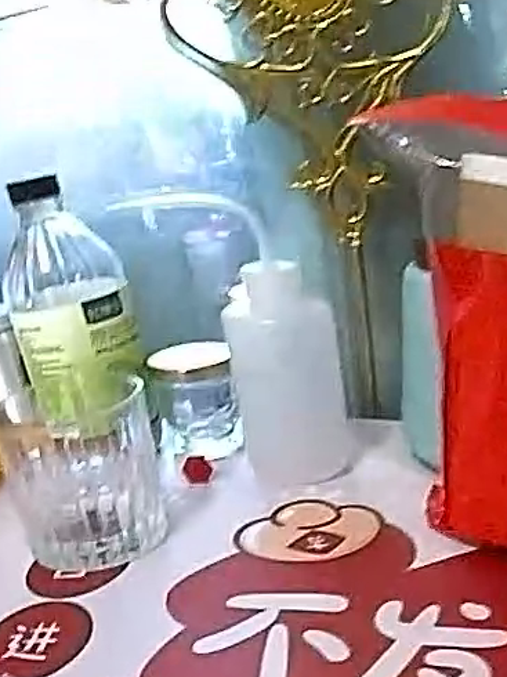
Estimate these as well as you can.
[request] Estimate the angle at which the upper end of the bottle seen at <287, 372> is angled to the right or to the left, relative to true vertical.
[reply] to the left by 2°
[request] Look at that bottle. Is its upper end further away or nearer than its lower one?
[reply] nearer
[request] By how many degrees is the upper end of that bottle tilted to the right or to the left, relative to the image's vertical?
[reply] to the left by 10°
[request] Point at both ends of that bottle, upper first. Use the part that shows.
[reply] <265, 260> and <305, 486>
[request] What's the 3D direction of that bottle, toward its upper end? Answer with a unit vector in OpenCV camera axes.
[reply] (-0.15, -0.98, -0.16)
